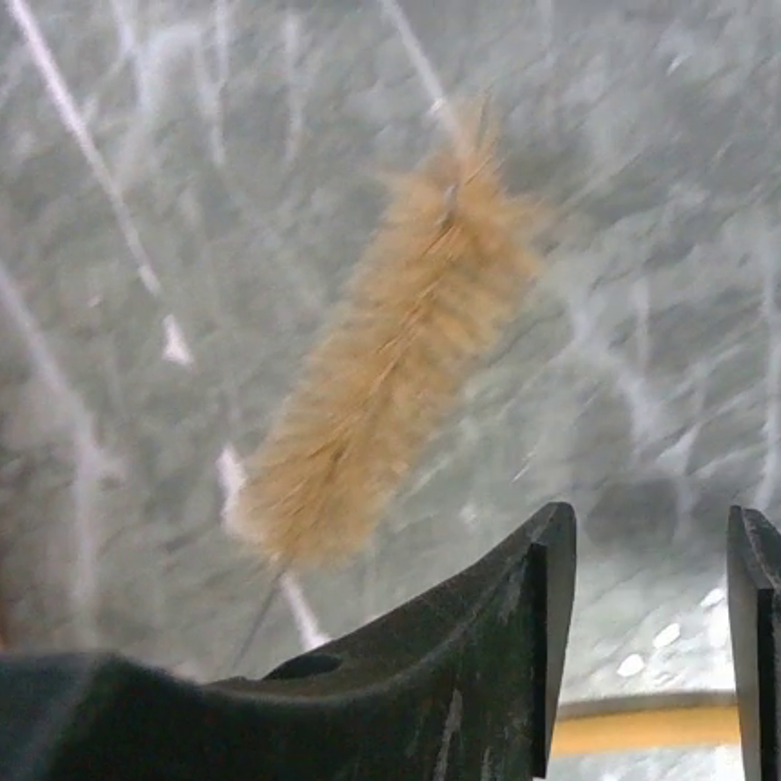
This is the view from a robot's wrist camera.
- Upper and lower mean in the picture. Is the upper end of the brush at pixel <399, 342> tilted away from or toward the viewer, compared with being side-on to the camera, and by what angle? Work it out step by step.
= Ends: upper <514, 127>; lower <282, 566>
Axis, lower to upper (right, down, forward): (0.41, -0.81, -0.42)
Result: toward by 24 deg
